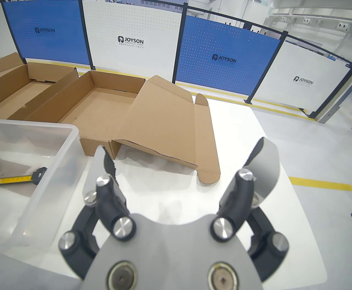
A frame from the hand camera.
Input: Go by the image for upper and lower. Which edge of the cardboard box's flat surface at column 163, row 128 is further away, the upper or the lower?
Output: The upper edge
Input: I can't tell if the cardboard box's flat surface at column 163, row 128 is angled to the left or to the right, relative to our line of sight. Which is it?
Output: To the right
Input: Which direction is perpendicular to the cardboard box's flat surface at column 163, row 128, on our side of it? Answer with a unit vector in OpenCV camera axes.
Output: [0.43, -0.60, -0.68]
